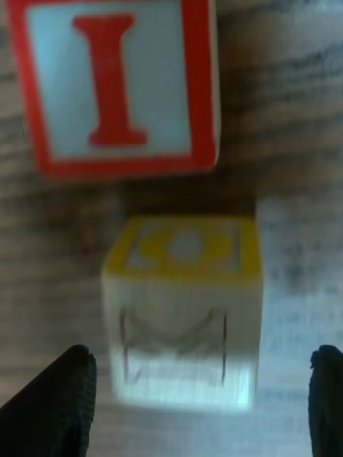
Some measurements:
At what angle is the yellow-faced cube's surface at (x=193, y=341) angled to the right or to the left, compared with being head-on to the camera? To the left by 6°.
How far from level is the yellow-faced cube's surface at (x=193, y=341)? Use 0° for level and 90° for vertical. 1°.
